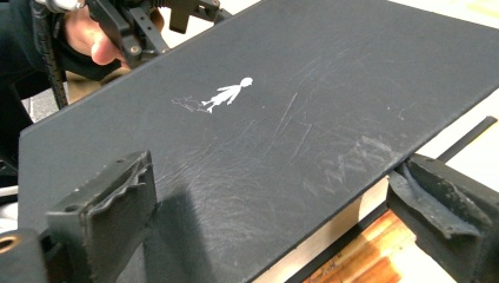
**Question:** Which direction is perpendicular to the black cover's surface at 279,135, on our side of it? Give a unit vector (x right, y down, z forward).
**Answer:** (-0.21, -0.58, -0.79)

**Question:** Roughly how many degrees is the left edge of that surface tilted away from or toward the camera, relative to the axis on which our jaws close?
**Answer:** 13 deg away from the camera

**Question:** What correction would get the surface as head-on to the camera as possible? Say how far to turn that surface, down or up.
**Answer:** Turn it 37 deg down

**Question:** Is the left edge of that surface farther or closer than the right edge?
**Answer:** Farther

